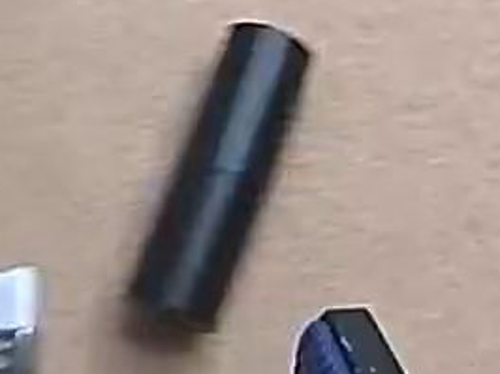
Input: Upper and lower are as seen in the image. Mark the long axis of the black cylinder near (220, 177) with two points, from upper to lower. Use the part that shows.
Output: (275, 28) and (161, 325)
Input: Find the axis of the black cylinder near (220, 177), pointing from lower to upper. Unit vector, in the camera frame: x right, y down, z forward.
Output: x=0.34, y=-0.92, z=0.20
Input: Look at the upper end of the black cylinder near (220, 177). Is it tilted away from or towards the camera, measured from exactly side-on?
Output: away
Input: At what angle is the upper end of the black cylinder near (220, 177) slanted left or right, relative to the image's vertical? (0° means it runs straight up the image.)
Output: right by 21°
